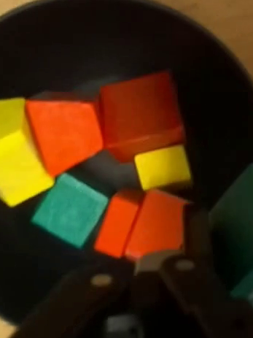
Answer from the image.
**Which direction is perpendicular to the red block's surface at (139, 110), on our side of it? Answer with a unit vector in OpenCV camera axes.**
[-0.26, -0.49, -0.83]

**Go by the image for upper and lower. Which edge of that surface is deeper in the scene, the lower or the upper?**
Upper

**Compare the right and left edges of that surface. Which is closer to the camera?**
Right

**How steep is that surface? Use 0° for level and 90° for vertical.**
43°

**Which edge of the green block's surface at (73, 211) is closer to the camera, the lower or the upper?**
Upper

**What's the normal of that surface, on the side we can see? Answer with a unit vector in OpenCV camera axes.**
[-0.06, 0.22, -0.97]

